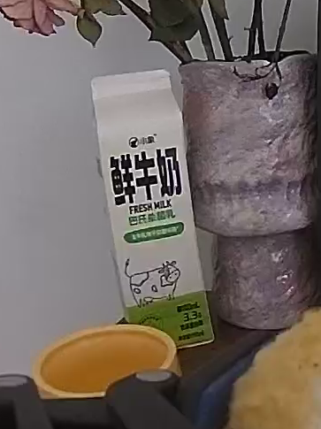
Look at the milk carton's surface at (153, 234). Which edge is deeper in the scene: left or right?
Right.
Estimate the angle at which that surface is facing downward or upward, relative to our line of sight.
13° down.
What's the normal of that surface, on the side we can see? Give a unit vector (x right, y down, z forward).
(0.16, 0.20, -0.97)
